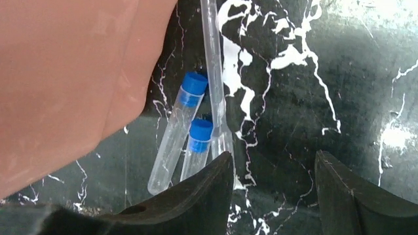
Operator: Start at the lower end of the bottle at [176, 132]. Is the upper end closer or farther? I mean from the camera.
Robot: Closer
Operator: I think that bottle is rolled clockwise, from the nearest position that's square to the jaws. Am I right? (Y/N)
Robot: Y
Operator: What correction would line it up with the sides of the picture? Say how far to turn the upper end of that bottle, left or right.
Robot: Turn it left by 19 degrees
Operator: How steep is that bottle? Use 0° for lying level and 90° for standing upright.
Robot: 4 degrees
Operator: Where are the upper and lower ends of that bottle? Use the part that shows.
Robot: [196, 73] and [154, 195]
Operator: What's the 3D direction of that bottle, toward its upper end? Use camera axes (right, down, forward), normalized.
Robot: [0.31, -0.82, -0.48]
